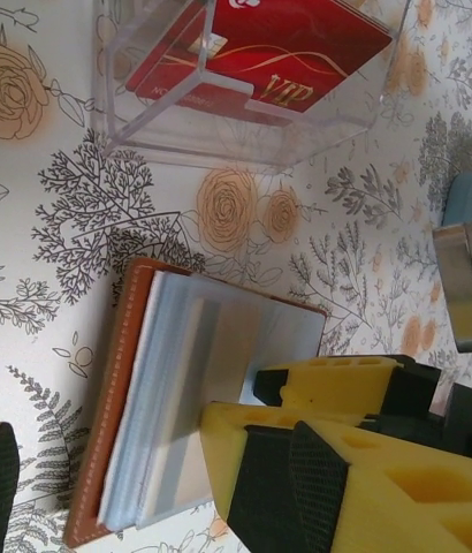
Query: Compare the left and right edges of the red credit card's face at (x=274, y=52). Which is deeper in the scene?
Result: Right.
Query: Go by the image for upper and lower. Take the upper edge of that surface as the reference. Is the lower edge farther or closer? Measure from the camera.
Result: Farther.
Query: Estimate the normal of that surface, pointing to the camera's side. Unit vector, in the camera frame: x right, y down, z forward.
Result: (0.34, 0.92, -0.19)
